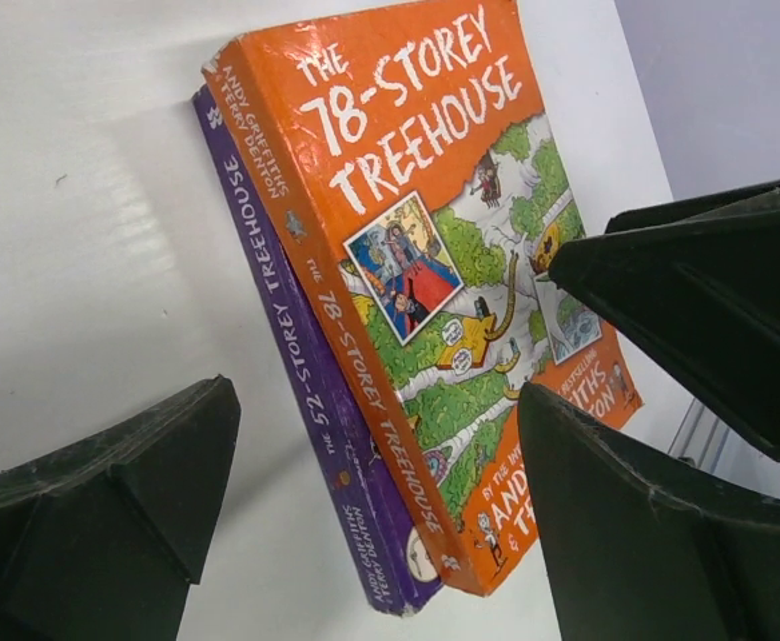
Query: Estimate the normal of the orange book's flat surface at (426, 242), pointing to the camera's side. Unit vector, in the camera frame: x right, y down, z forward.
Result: x=0.64, y=-0.09, z=-0.76
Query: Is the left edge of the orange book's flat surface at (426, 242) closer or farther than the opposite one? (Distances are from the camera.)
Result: Closer
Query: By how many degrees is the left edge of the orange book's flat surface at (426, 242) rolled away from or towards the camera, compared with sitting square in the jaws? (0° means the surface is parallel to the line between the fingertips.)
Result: Towards by 41°
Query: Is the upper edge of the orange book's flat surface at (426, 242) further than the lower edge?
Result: Yes
